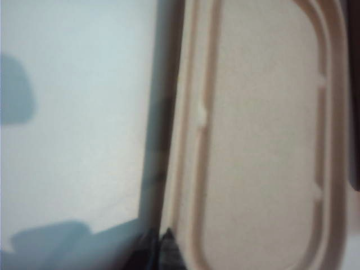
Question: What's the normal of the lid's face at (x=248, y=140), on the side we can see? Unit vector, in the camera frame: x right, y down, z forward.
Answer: [0.50, -0.05, -0.86]

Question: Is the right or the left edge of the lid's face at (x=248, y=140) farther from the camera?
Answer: right

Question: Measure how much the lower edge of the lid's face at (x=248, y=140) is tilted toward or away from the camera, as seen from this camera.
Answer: toward by 3 degrees

